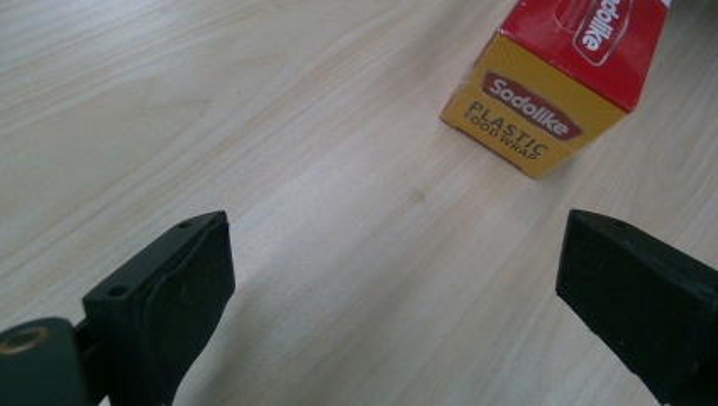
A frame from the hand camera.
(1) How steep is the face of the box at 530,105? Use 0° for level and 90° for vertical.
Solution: 88°
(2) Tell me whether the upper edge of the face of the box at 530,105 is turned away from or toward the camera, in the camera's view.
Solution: toward
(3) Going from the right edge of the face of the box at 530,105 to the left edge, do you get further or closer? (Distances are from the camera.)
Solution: further
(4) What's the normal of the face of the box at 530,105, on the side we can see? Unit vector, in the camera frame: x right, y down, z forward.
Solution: (-0.49, 0.74, -0.46)
